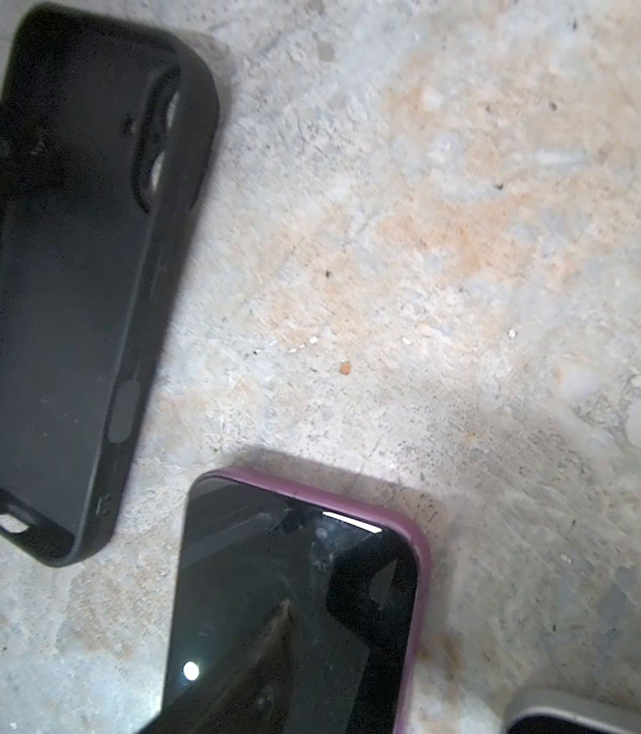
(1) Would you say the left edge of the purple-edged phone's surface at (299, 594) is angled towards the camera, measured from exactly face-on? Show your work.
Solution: Normal (right, down, forward): [-0.55, 0.01, -0.83]
Result: no
